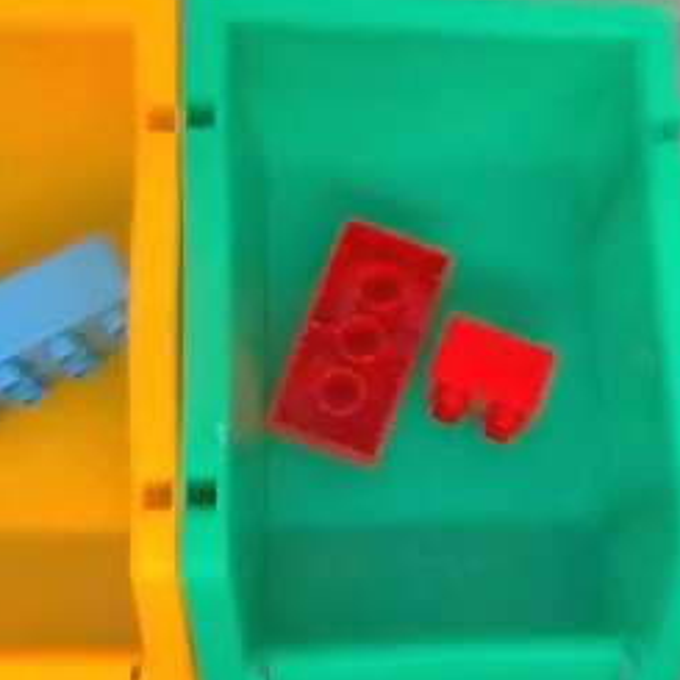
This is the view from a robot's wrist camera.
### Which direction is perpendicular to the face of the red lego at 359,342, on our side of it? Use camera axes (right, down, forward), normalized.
(-0.06, -0.30, -0.95)

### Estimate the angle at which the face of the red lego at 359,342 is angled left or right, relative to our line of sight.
left by 3°

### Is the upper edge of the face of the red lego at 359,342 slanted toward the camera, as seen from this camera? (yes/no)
no

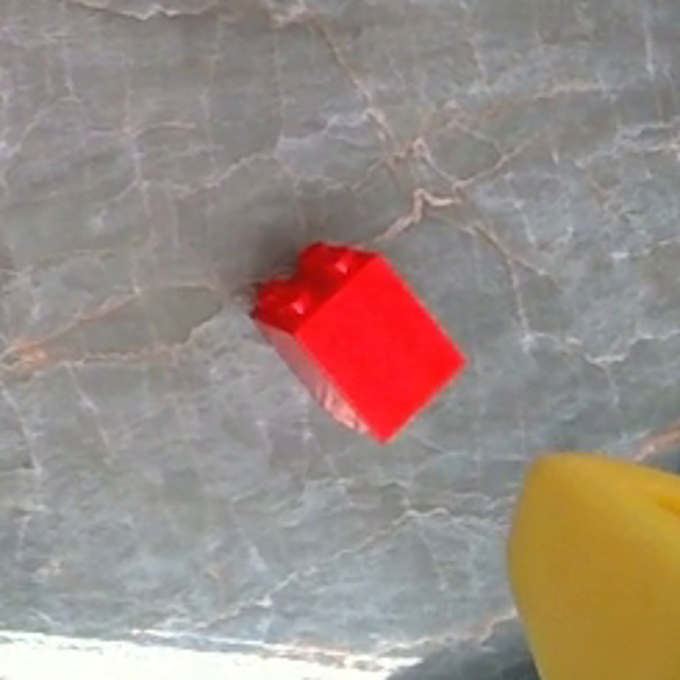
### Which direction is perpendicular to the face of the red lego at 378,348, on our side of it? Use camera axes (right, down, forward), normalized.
(0.40, 0.15, -0.90)

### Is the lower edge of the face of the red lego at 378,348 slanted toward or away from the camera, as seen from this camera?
away from the camera

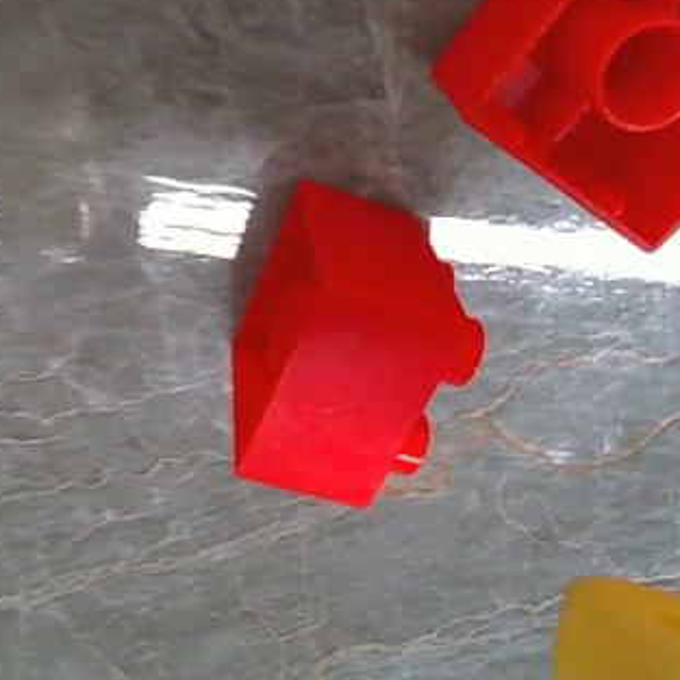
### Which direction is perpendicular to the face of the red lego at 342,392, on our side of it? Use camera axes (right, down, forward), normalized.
(0.09, 0.52, -0.85)

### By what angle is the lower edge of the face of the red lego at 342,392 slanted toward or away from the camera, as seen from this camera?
away from the camera by 35°

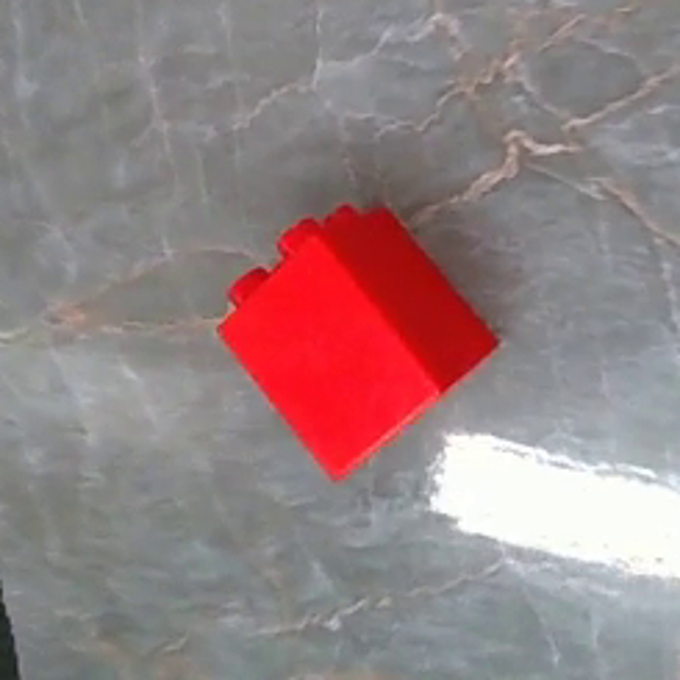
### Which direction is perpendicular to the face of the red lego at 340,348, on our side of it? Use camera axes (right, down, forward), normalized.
(-0.45, 0.27, -0.85)

